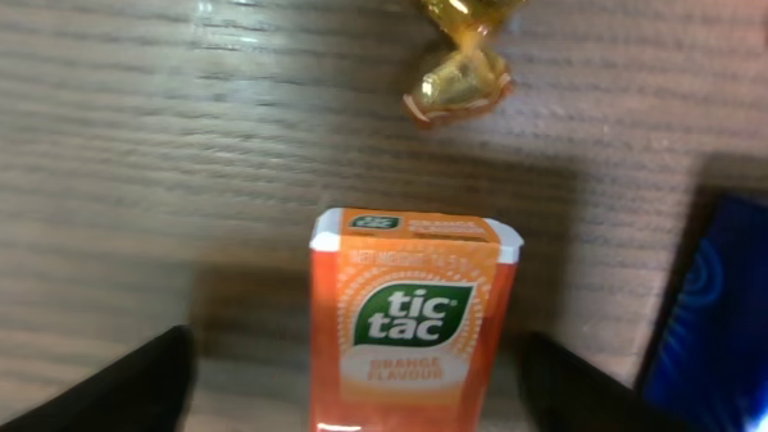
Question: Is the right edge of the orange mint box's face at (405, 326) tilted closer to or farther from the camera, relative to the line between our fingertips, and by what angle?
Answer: Farther by 3 degrees.

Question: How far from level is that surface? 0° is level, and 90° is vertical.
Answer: 0 degrees.

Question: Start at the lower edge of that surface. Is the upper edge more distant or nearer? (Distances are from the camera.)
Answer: Nearer.

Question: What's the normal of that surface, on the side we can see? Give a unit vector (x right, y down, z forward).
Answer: (0.06, 0.34, -0.94)

